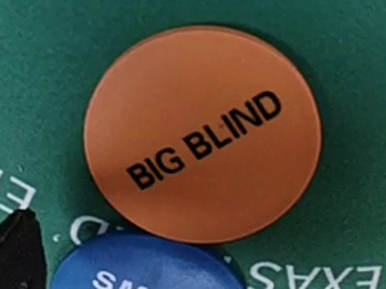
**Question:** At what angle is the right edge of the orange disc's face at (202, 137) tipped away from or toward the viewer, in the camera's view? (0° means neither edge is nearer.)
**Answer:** toward by 1°

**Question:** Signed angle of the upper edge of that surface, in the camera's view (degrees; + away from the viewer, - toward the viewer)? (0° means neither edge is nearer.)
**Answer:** -22

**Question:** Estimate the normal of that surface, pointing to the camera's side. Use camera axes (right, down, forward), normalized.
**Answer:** [-0.04, 0.40, -0.92]

